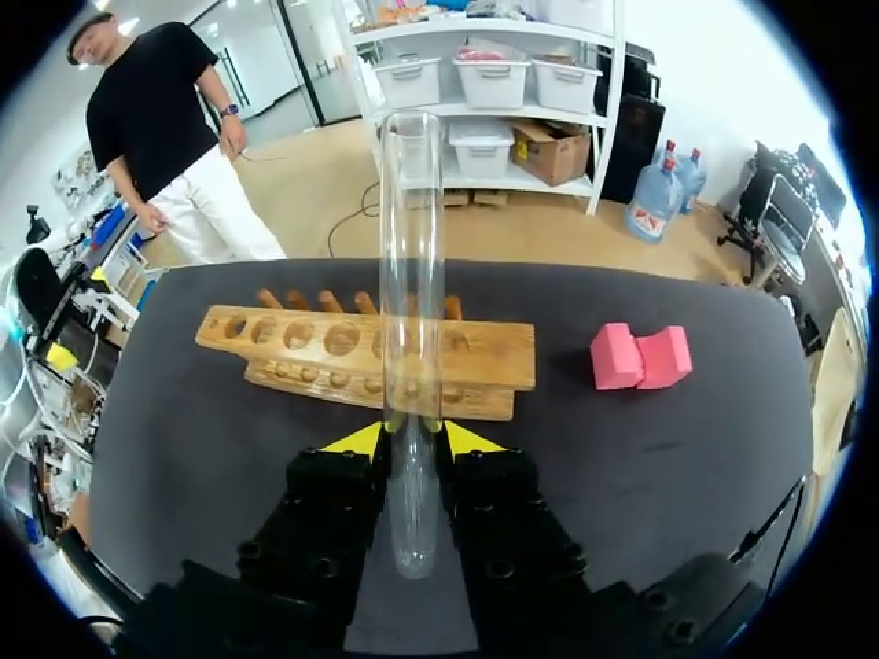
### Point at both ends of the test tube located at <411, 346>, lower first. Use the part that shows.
<416, 578> and <411, 111>

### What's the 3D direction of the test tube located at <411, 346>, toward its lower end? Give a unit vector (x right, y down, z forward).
[0.00, 1.00, 0.07]

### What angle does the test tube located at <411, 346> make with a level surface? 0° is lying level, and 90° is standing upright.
33°.

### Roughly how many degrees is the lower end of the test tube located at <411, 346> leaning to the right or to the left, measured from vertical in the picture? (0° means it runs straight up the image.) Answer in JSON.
{"direction": "right", "degrees": 1}

